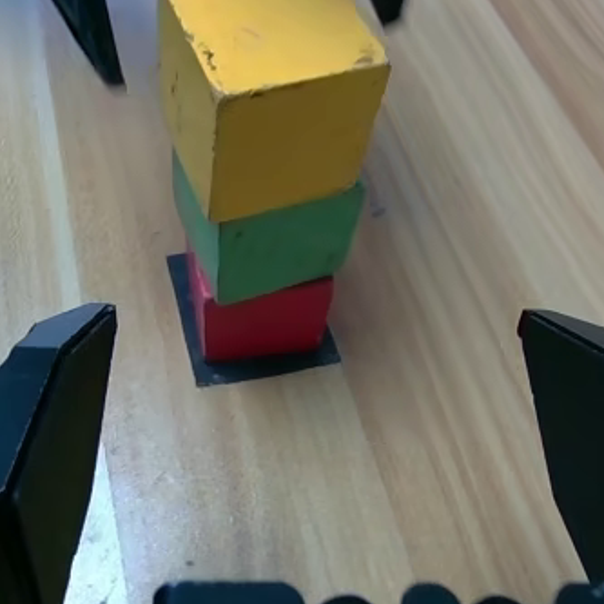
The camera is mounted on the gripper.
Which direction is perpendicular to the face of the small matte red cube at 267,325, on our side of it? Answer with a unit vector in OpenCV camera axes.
(0.21, 0.82, -0.52)
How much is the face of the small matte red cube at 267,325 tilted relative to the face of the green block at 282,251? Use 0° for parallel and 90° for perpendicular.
10°.
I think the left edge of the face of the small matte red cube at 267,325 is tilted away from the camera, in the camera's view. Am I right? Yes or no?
No.
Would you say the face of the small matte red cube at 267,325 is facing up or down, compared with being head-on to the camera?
Down.
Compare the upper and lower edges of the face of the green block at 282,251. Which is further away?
Lower.
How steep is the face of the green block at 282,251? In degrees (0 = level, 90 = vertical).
89°.
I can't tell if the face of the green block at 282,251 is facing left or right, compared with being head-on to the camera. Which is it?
Right.
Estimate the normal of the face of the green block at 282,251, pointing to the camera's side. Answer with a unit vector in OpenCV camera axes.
(0.38, 0.80, -0.47)
